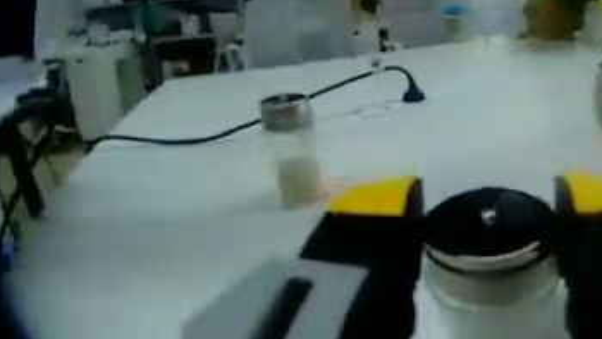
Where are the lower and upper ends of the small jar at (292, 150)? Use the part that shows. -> (305, 206) and (283, 94)
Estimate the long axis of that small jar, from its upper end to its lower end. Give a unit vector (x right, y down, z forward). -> [0.16, 0.91, 0.39]
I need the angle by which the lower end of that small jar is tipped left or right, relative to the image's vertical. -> 11° right
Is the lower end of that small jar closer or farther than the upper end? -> farther
